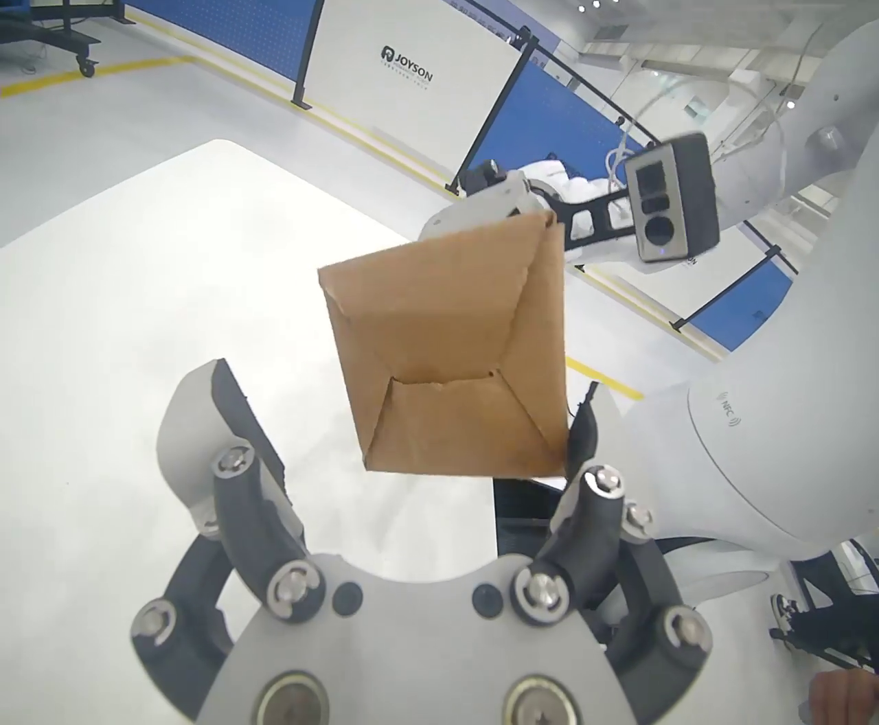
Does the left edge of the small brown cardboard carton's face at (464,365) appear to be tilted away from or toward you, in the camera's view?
Away from me
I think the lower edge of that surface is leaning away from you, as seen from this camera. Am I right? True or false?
True
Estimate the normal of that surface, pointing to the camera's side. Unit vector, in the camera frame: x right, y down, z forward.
[-0.22, 0.37, -0.90]
